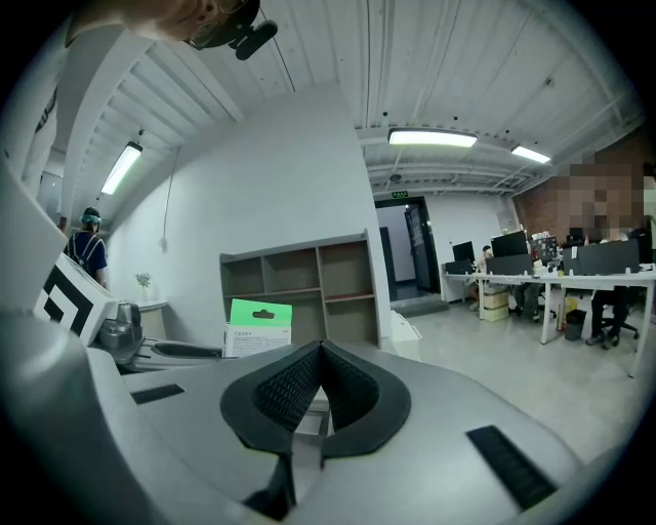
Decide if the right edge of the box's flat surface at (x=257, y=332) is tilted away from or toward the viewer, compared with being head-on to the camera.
Away
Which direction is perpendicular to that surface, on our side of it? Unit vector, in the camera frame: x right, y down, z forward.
x=0.61, y=-0.18, z=-0.77
